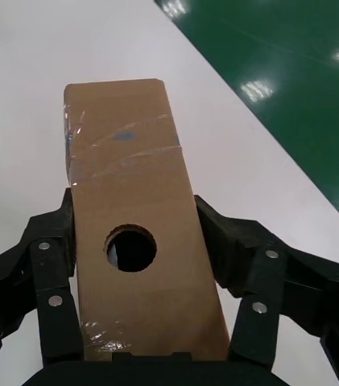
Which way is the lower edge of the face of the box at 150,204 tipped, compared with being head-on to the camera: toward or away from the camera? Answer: Toward the camera.
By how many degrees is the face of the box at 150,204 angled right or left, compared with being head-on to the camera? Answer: 7 deg right.
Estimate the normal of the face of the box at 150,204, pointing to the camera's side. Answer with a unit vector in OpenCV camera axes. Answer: x=0.15, y=-0.49, z=-0.86
